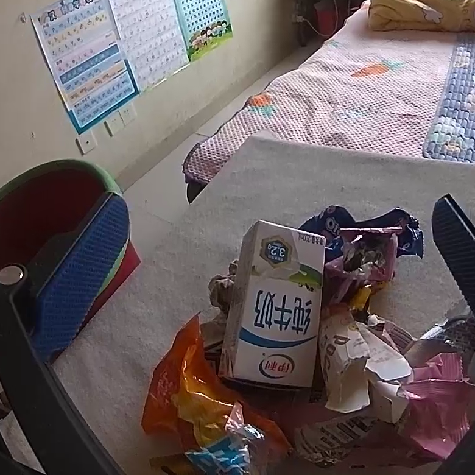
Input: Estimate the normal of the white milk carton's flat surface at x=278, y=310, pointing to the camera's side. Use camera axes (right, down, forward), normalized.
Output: (0.25, -0.32, -0.91)
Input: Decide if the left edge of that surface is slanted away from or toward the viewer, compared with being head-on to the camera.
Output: Toward.
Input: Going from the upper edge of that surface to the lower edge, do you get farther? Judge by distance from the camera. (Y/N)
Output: N
